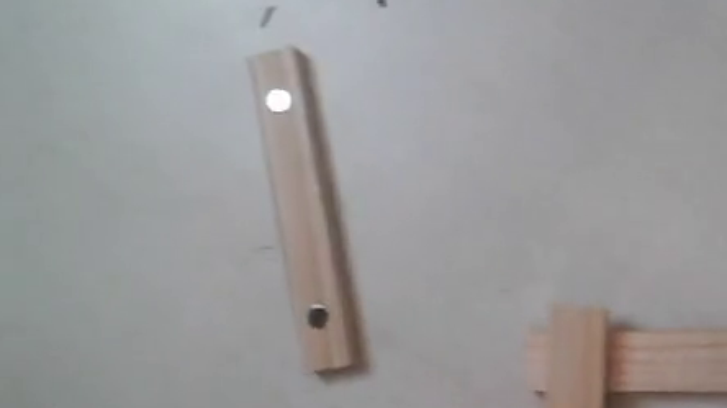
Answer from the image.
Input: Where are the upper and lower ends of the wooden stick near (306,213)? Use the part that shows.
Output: (275,49) and (335,369)
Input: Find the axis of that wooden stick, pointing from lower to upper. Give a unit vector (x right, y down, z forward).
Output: [-0.17, -0.97, 0.19]
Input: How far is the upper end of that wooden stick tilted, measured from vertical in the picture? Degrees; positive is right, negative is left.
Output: -11
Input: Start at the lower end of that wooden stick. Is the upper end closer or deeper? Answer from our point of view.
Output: Deeper.
